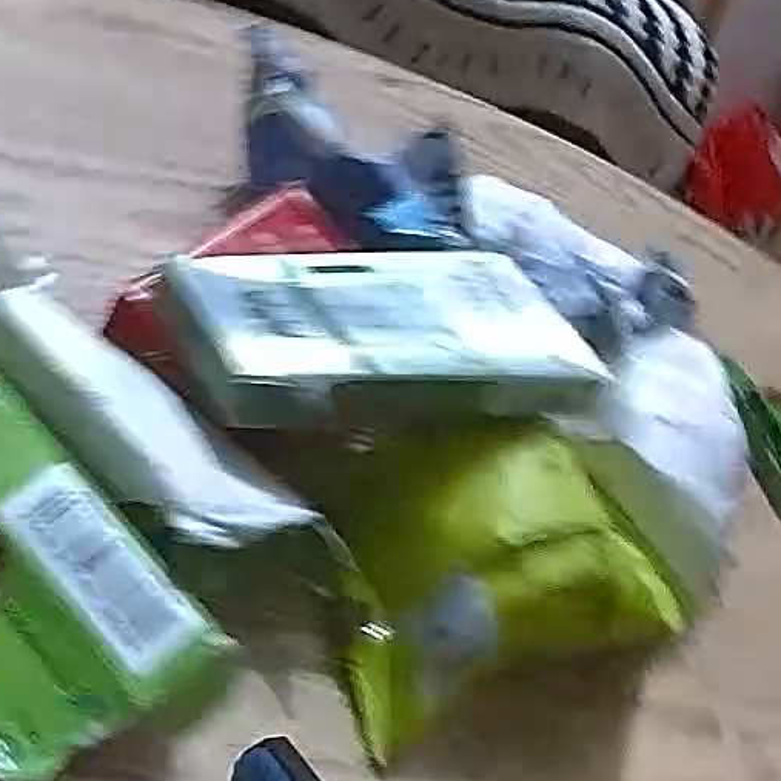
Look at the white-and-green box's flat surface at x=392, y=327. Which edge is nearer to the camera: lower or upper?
lower
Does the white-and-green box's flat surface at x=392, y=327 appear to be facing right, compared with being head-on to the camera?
yes
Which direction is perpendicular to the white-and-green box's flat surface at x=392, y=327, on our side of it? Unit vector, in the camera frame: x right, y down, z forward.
x=0.27, y=-0.79, z=-0.55
